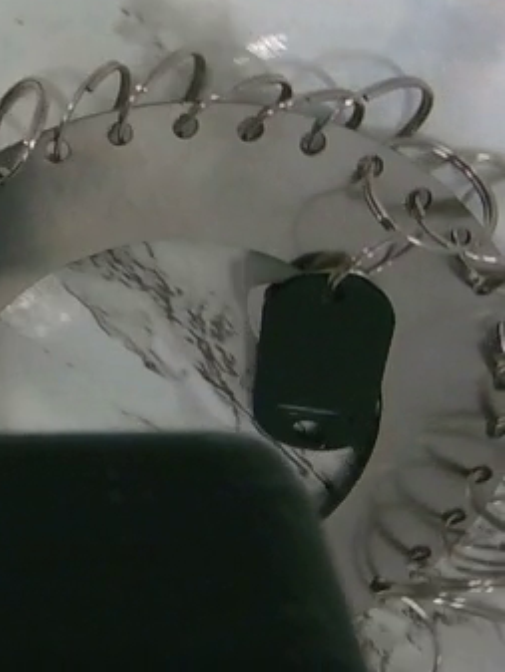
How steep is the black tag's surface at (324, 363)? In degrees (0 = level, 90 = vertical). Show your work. Normal (right, down, forward): x=0.19, y=0.48, z=-0.86
Up: x=0.17, y=0.47, z=-0.87
Result: 2°
